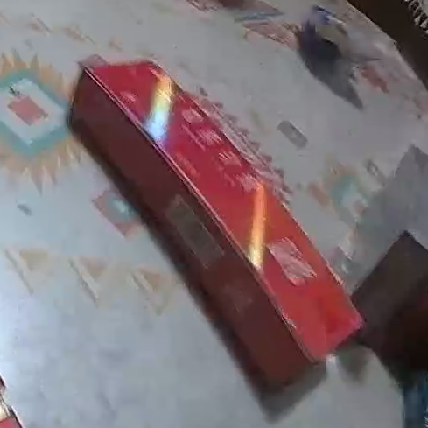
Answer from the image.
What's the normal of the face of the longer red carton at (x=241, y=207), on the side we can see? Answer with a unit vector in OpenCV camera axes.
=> (0.49, -0.61, -0.63)
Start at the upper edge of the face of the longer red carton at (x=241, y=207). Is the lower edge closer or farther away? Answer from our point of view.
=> Closer
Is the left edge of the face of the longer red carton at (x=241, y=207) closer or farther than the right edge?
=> Closer
